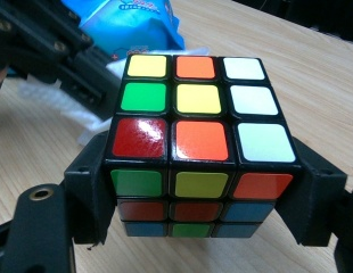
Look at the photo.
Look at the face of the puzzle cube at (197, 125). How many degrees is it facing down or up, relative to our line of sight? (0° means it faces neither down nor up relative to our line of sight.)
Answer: 40 degrees up
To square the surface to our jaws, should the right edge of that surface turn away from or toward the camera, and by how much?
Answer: Turn it 1 degree toward the camera
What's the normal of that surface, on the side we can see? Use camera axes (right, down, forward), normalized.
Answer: (0.06, -0.60, -0.80)
